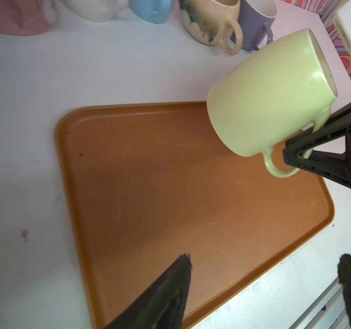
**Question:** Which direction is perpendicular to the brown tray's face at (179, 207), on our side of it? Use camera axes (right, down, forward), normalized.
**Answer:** (0.10, -0.33, -0.94)

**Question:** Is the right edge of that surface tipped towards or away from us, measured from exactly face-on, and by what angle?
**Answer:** 6 degrees away

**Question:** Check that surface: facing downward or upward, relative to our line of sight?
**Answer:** up

